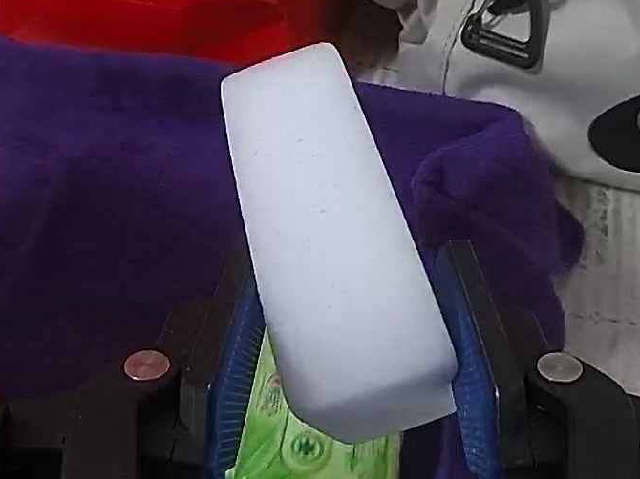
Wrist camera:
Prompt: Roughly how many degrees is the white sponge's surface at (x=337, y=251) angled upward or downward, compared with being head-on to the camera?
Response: Up by 26 deg

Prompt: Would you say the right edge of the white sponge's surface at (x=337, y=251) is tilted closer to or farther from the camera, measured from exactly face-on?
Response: Closer

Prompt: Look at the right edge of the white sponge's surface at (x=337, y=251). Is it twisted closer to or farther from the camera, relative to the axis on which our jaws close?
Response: Closer

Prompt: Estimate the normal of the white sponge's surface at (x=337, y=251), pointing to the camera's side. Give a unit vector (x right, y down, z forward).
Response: (-0.23, -0.44, -0.87)

